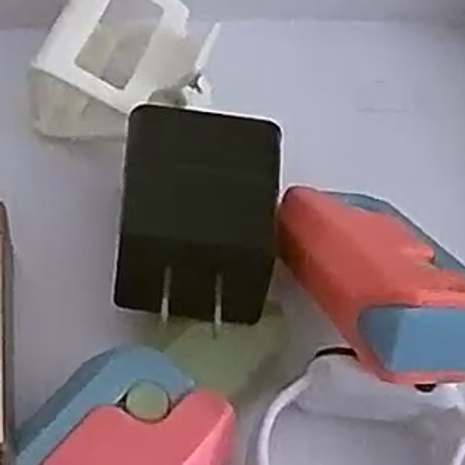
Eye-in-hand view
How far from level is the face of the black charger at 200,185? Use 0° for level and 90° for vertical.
11°
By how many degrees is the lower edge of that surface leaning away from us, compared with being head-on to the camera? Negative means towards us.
-46
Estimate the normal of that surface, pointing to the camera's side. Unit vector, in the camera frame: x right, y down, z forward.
(0.16, -0.67, -0.72)
